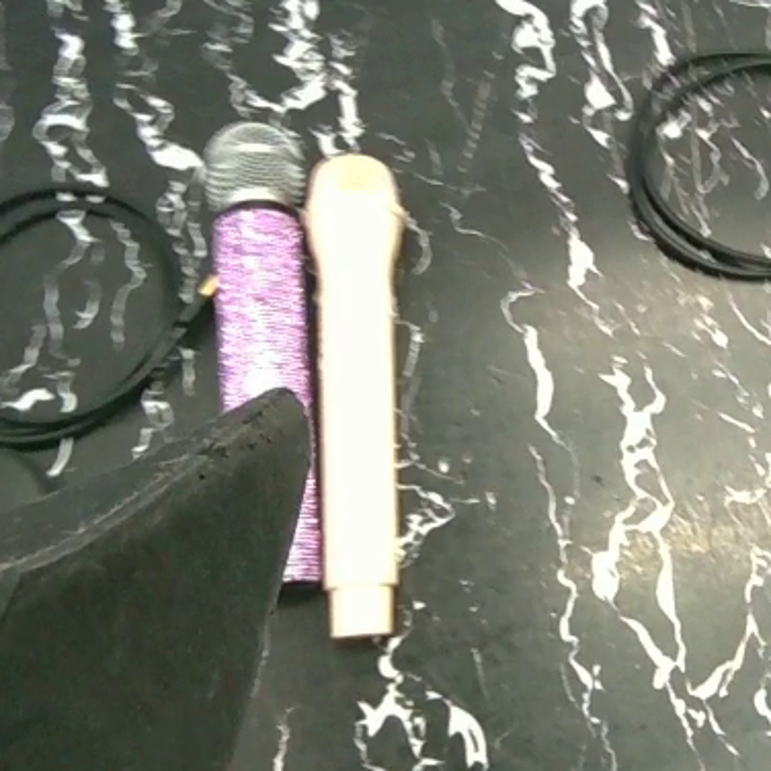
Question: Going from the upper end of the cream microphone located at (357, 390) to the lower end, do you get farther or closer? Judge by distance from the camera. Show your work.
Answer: Ends: lower (363, 637); upper (352, 154)
Axis, upper to lower (right, down, forward): (0.04, 0.96, -0.29)
Result: Closer.

